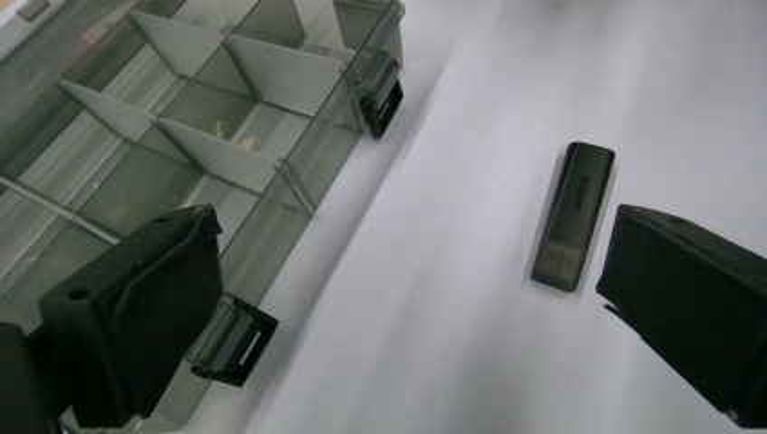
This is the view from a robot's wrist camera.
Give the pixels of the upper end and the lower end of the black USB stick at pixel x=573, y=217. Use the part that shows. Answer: x=596, y=145 and x=550, y=285
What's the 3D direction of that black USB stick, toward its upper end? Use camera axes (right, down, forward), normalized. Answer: [0.43, -0.86, 0.29]
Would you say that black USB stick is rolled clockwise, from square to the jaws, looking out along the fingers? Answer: yep
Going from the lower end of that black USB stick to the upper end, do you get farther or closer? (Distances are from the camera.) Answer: farther
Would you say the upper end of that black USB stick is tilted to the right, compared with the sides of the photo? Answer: yep
